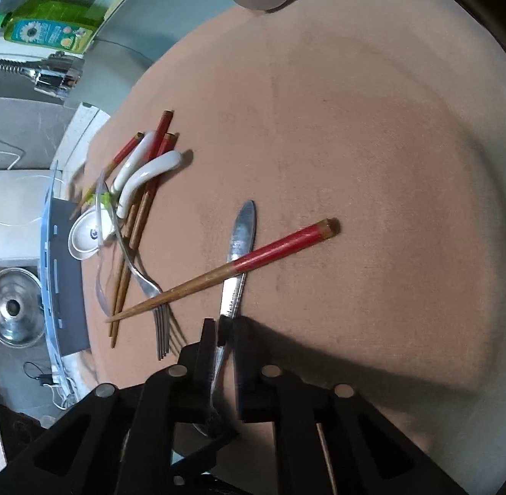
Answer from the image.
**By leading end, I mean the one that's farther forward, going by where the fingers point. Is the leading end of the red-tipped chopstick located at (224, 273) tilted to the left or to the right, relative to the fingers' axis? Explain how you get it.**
Ends: left (107, 321); right (339, 223)
Axis, right to left (right, down, forward): [-0.80, 0.37, 0.48]
Fingers: [-0.12, -0.19, 0.97]
Result: to the left

